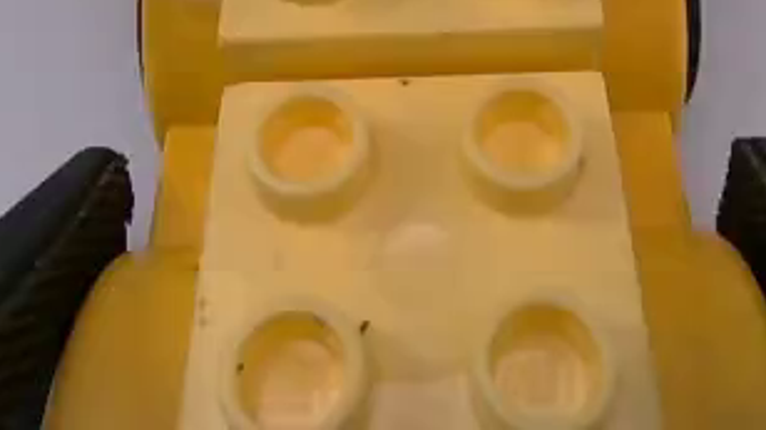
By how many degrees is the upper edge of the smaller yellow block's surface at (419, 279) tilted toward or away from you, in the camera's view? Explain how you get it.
Normal (right, down, forward): [-0.08, -0.47, -0.88]
Result: away by 25 degrees

